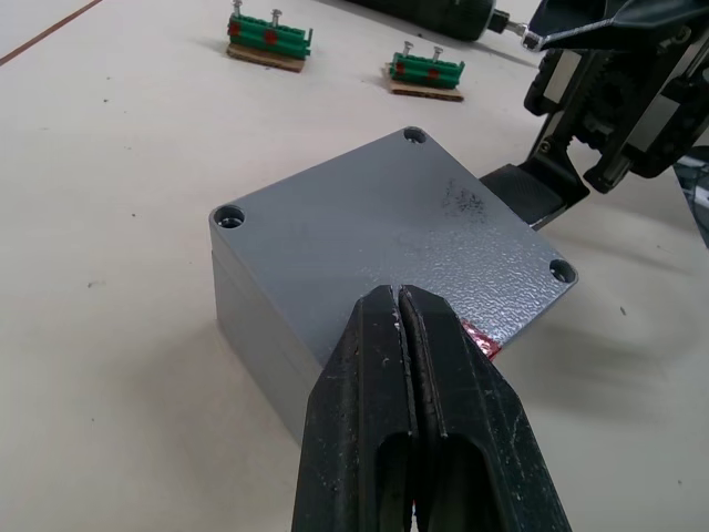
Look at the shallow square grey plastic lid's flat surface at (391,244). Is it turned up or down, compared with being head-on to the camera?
up

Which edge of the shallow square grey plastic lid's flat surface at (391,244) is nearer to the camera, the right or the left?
the left edge

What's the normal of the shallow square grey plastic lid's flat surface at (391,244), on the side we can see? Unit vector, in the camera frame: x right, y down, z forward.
(0.19, -0.57, -0.80)

